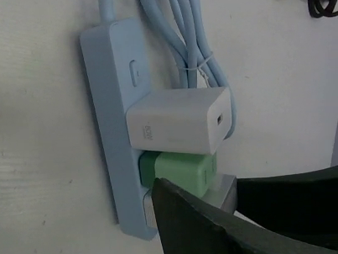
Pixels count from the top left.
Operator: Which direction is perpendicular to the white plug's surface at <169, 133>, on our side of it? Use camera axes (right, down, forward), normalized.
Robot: (-0.36, 0.38, -0.85)
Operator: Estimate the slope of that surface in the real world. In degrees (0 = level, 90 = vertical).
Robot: 75 deg.
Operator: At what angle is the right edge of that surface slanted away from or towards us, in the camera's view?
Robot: Towards by 23 deg.
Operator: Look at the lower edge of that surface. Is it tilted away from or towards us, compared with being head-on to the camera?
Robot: Away.
